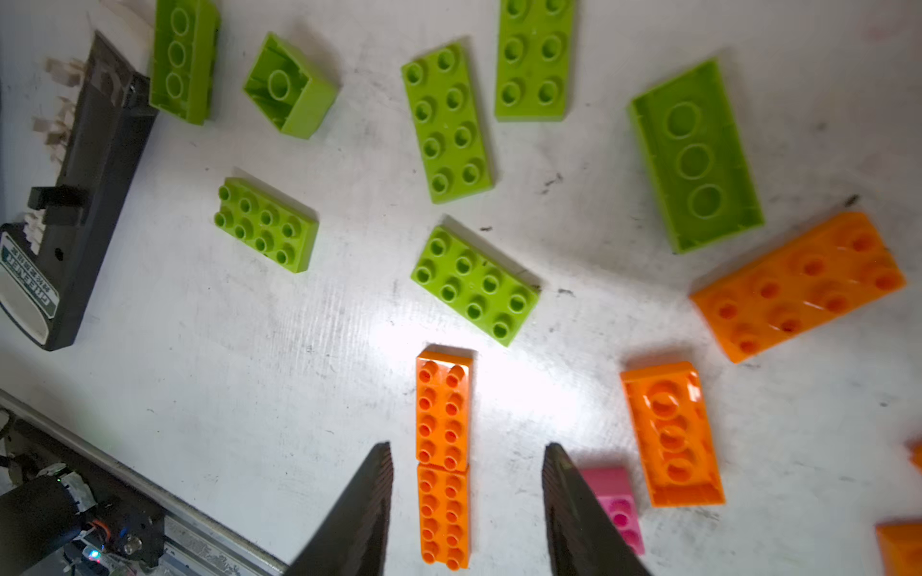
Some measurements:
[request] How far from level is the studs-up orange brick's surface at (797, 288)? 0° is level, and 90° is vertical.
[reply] 7°
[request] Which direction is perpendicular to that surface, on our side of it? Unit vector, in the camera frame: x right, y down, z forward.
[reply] (-0.32, 0.10, -0.94)
